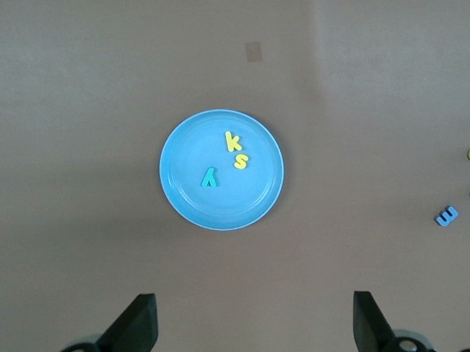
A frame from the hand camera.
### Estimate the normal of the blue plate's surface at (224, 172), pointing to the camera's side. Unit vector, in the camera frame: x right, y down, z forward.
[-0.06, 0.19, -0.98]

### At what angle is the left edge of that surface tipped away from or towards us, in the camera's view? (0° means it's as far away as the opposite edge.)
Away by 5°

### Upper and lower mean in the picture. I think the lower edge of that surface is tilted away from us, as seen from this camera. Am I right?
Yes

